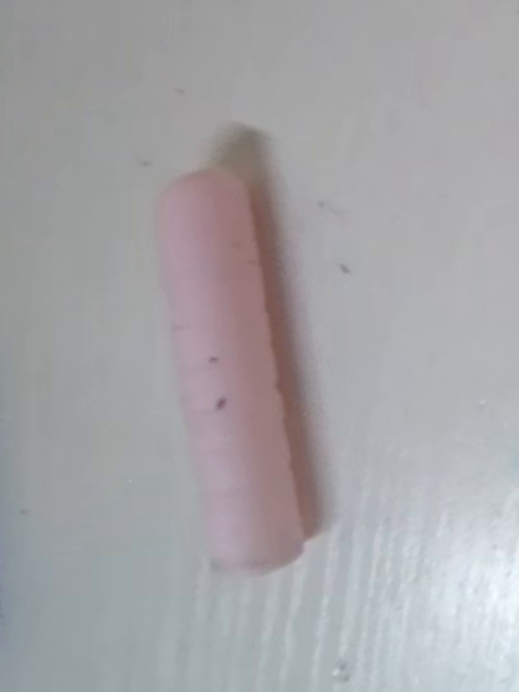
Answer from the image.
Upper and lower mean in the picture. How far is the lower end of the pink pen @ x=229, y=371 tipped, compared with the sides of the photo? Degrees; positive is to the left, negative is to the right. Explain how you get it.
Ends: lower x=260, y=572; upper x=198, y=169
Result: -9

